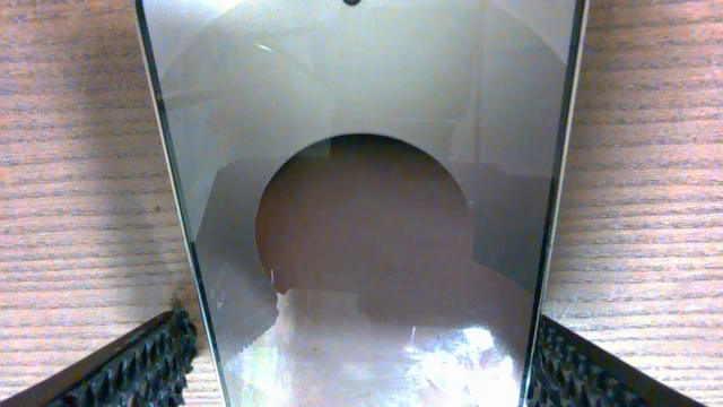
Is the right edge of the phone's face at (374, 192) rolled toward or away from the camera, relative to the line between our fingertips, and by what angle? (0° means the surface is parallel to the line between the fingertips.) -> toward the camera by 1°
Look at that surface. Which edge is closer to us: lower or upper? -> the upper edge
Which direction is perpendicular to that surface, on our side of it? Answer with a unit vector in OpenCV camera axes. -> (-0.02, 0.33, -0.94)
